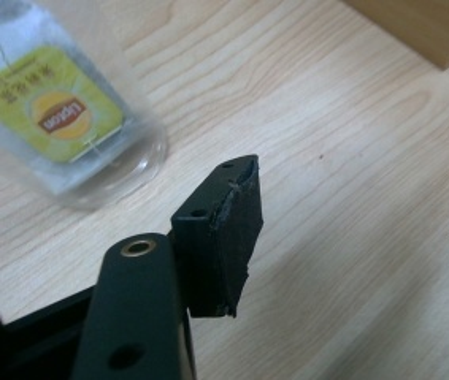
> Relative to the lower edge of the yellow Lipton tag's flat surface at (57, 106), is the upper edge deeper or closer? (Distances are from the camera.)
Closer.
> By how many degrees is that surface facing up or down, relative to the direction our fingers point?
7 deg down.
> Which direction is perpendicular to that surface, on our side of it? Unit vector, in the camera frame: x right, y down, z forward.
[0.25, 0.36, -0.90]
